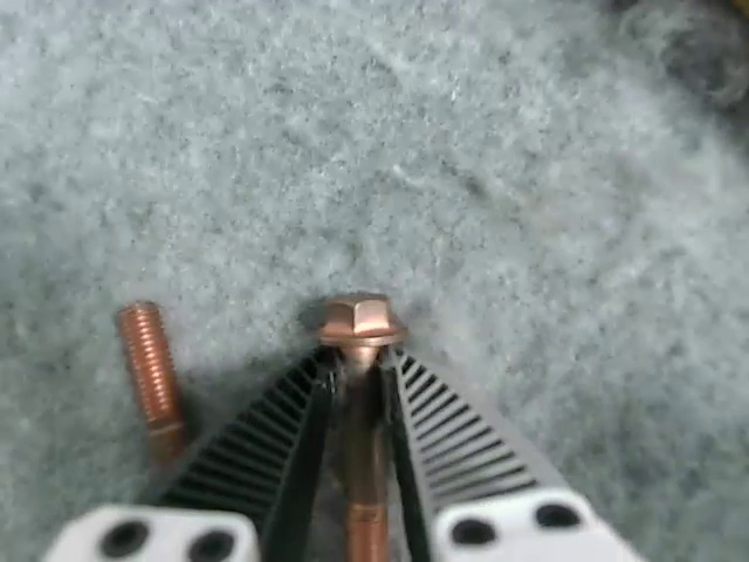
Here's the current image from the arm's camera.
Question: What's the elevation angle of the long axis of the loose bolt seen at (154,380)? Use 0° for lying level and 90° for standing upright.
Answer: 0°

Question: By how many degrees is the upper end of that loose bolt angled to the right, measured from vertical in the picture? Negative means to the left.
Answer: -14

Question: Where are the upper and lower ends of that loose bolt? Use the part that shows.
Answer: (134,302) and (174,461)

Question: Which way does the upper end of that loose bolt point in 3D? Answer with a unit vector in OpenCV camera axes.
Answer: x=-0.24, y=-0.97, z=-0.03

